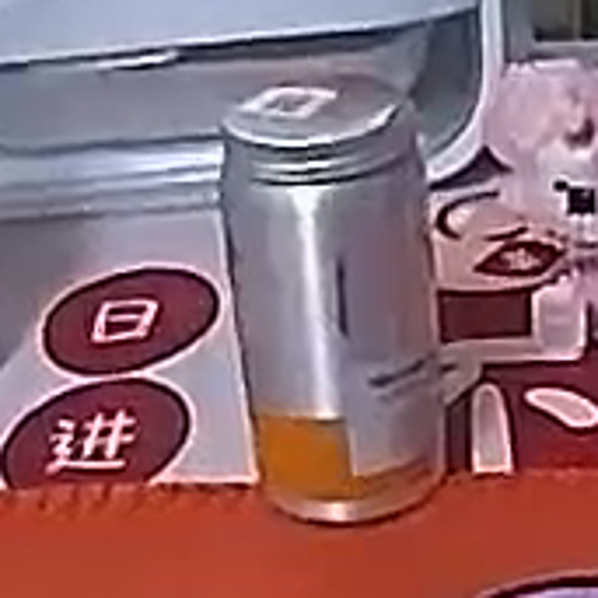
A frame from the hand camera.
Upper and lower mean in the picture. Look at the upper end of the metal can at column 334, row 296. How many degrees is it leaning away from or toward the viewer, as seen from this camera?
toward the viewer by 24°

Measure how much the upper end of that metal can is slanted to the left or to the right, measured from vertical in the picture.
to the left by 6°

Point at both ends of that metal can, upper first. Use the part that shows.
column 311, row 72 and column 358, row 521

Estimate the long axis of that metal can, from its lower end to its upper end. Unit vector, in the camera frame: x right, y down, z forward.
(-0.11, -0.91, -0.39)

